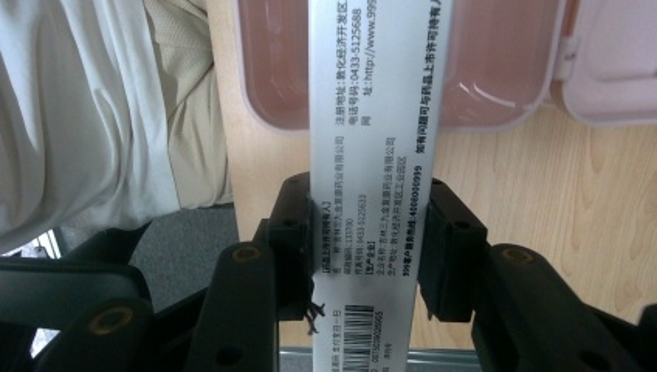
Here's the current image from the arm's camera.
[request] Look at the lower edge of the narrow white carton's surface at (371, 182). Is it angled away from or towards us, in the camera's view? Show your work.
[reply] Normal (right, down, forward): [-0.02, 0.35, -0.94]
Result: Away from us
